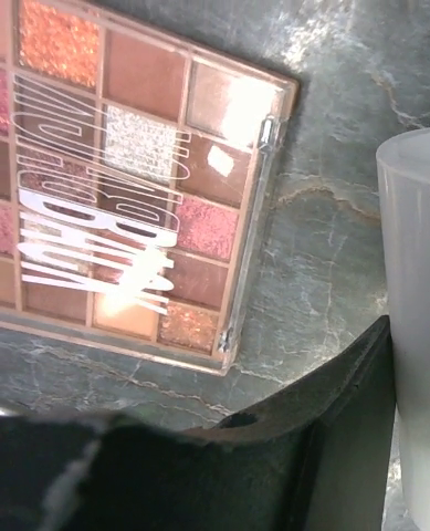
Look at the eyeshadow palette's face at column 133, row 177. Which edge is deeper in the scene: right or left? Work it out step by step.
Normal (right, down, forward): (-0.33, 0.47, -0.82)
Result: Left.
